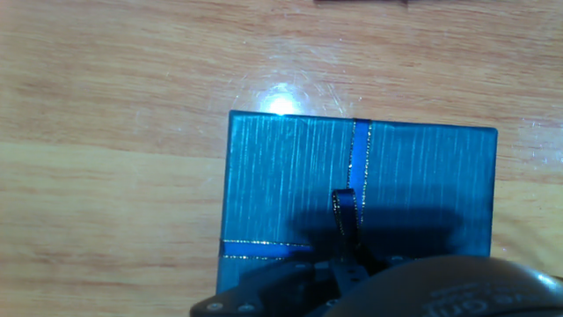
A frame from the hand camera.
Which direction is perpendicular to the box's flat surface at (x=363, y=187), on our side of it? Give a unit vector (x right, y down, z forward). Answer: [-0.03, -0.07, -1.00]
